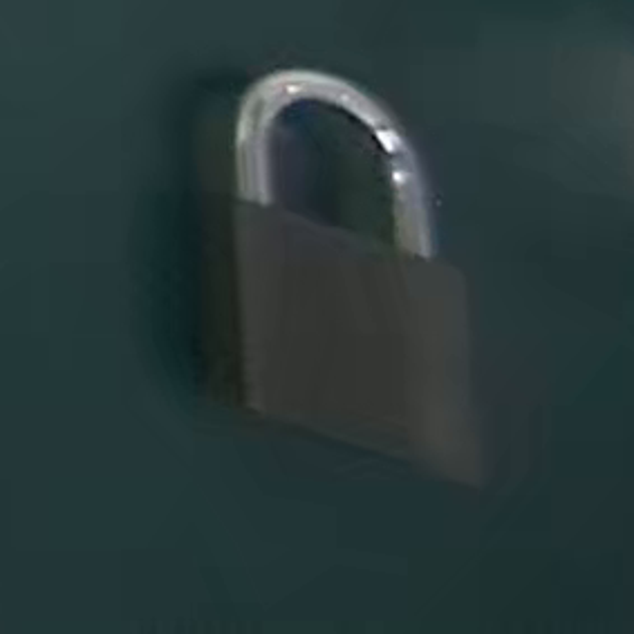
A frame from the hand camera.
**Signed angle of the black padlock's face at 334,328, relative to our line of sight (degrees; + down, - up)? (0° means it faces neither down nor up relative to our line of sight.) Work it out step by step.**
Normal (right, down, forward): (0.59, 0.00, -0.81)
Result: 0

